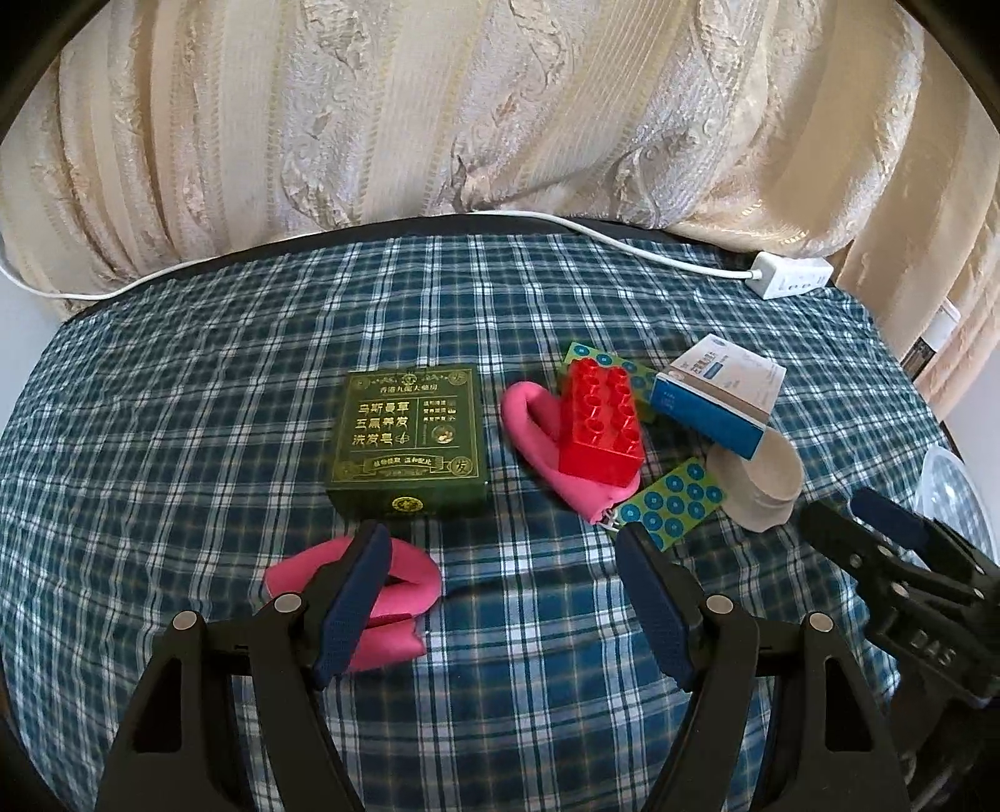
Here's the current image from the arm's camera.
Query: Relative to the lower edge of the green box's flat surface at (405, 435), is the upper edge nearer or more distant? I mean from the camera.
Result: more distant
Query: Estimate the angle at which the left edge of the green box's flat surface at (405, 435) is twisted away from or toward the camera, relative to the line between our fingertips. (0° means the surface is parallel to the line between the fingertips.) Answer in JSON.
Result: {"direction": "toward", "degrees": 3}
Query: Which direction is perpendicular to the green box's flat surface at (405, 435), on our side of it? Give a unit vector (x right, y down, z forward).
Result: (0.06, -0.63, -0.77)
